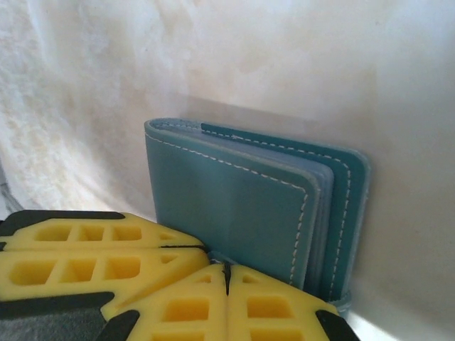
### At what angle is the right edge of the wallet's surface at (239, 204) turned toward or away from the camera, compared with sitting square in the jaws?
toward the camera by 39°

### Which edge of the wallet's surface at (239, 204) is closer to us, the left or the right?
the right edge

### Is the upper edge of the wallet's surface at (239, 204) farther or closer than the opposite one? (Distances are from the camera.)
closer

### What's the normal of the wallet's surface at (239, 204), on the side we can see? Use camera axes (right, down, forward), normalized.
(-0.62, 0.28, -0.73)

